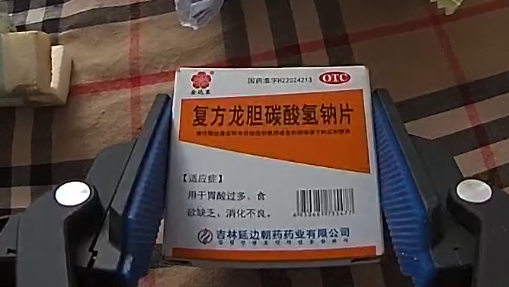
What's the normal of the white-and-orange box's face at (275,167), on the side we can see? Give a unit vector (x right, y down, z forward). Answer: [-0.09, -0.29, -0.95]
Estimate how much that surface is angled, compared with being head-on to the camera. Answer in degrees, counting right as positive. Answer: -3
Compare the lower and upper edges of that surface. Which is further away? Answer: Upper
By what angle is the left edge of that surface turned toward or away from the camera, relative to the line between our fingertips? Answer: 3 deg away
